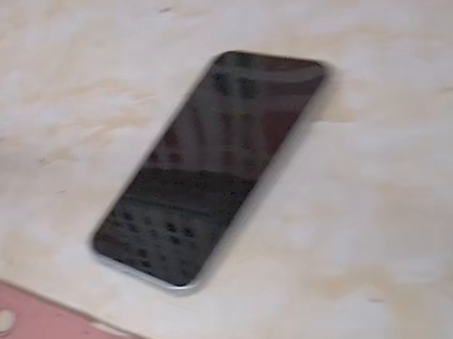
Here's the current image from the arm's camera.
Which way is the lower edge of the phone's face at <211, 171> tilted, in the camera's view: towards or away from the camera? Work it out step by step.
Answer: Normal (right, down, forward): (-0.12, -0.68, -0.72)
Result: towards
